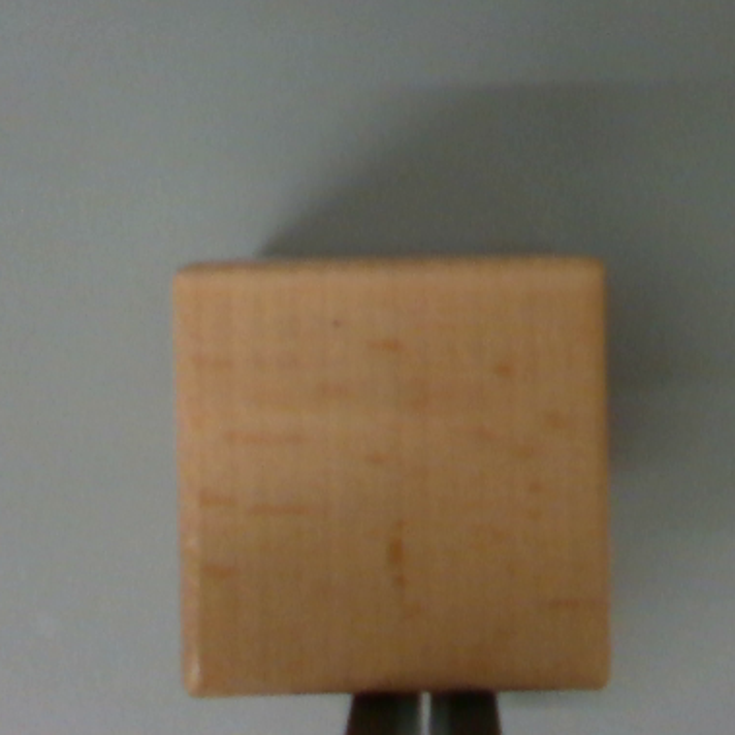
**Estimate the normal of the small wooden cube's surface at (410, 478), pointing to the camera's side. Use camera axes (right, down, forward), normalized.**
[-0.06, 0.10, -0.99]

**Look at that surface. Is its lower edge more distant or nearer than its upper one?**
More distant

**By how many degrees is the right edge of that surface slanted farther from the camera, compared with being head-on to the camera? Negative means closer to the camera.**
-1

